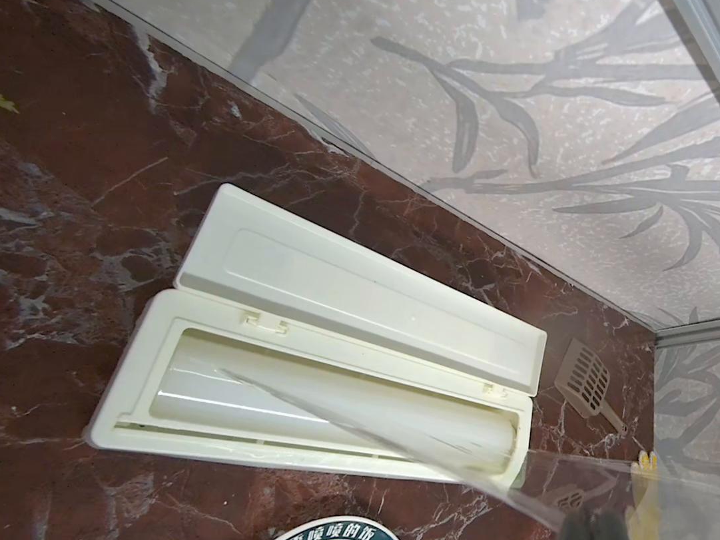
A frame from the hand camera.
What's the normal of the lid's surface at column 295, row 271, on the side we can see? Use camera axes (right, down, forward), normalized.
[0.44, -0.12, -0.89]
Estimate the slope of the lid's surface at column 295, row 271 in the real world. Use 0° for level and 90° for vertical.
6°
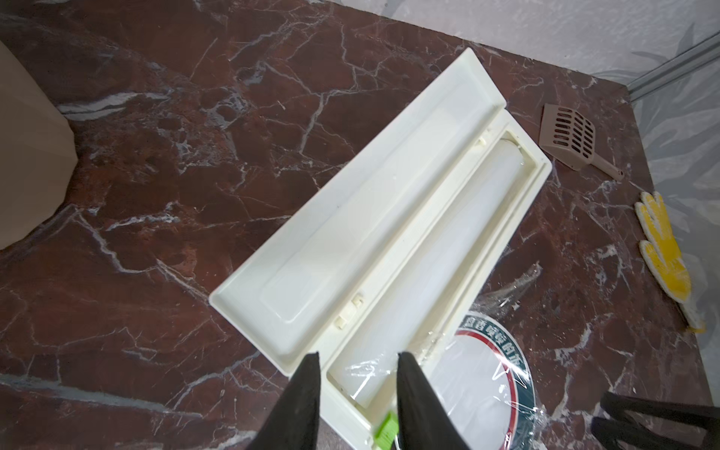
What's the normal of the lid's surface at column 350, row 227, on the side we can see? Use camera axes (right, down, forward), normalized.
[0.36, -0.09, -0.93]
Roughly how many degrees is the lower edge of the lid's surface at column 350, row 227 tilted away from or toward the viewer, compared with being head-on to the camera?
toward the viewer by 5°
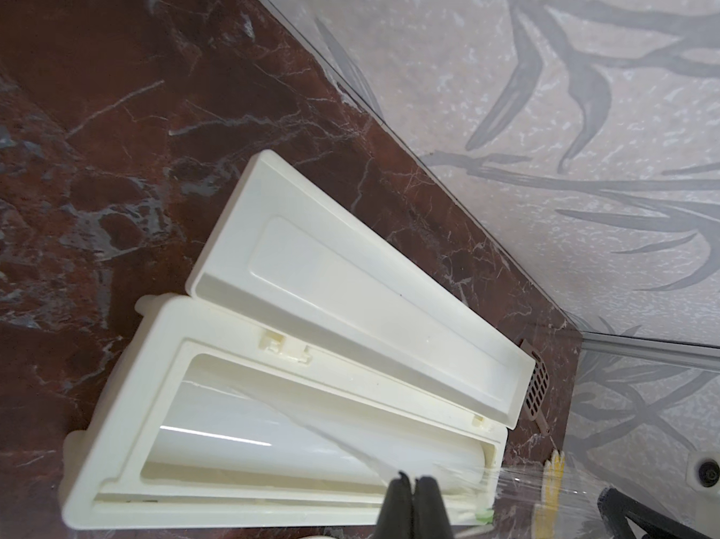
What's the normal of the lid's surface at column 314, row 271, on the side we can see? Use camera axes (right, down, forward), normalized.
[0.59, 0.13, -0.80]
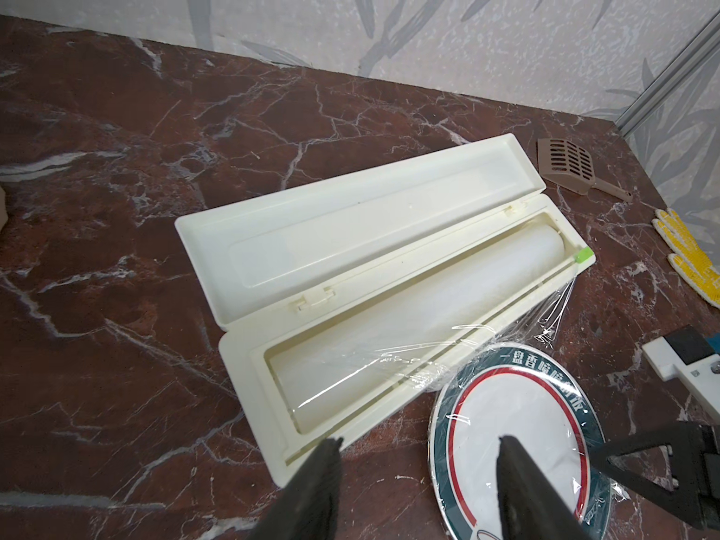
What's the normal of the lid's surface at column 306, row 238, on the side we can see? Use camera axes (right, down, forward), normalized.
[0.26, -0.39, -0.89]
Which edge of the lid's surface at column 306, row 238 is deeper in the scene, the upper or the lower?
the upper edge
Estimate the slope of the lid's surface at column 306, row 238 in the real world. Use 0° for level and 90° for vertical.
7°
